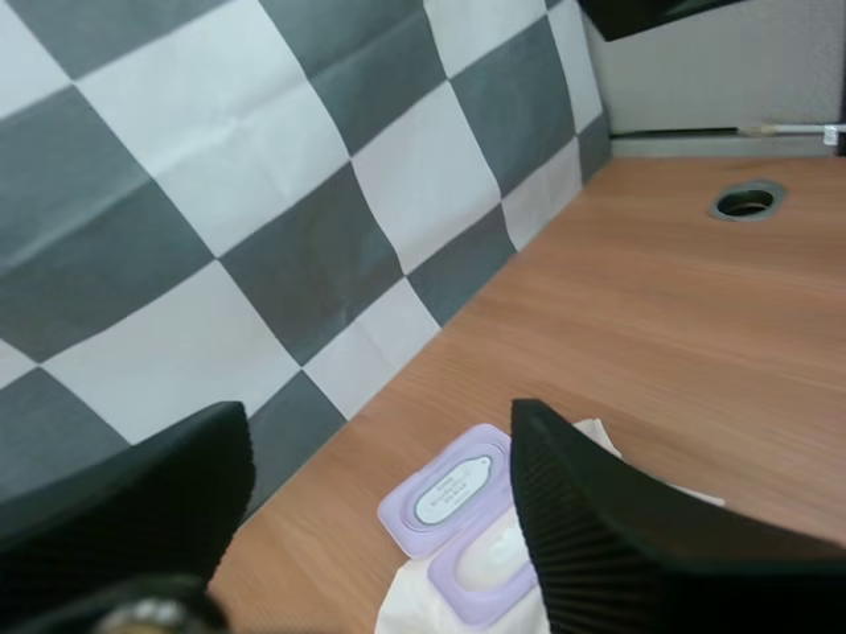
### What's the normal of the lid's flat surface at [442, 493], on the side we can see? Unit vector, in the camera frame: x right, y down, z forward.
[-0.35, -0.81, -0.47]

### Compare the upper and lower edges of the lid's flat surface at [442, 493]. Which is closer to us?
The lower edge.

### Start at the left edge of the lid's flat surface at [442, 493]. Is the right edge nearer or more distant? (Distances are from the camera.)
Nearer.

